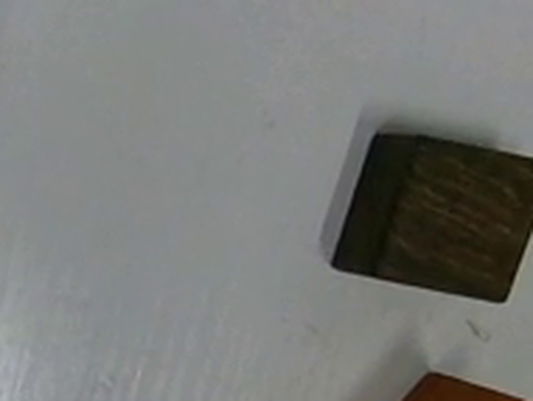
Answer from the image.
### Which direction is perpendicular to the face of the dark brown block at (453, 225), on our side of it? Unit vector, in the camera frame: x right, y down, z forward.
[0.49, 0.08, -0.87]

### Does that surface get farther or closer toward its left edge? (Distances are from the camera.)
closer

